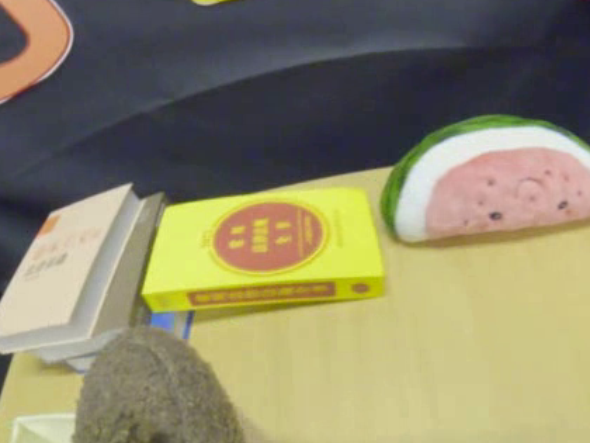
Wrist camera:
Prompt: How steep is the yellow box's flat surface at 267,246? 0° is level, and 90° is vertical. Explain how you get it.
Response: Normal (right, down, forward): (-0.10, -0.75, -0.65)
Up: (-0.24, -0.79, -0.57)
Result: 9 degrees

